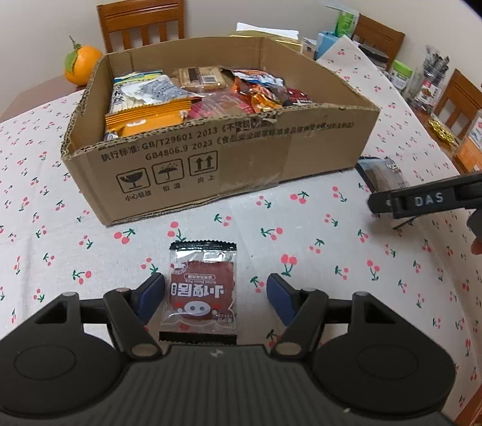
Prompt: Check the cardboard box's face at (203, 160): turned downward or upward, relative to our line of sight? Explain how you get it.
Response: Normal (right, down, forward): (0.35, 0.78, -0.52)
Result: downward

